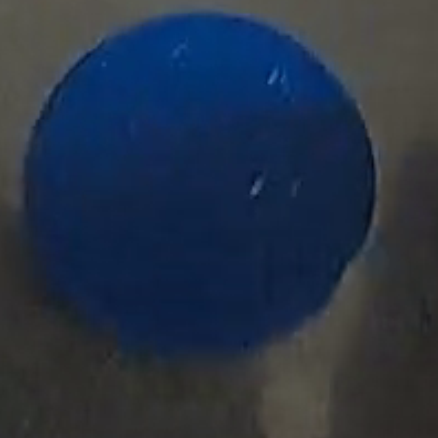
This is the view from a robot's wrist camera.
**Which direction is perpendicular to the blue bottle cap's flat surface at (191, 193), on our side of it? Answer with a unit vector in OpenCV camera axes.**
[0.16, 0.07, -0.98]

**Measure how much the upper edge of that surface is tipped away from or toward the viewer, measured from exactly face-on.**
3 deg toward

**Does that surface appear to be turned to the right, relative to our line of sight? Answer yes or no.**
yes

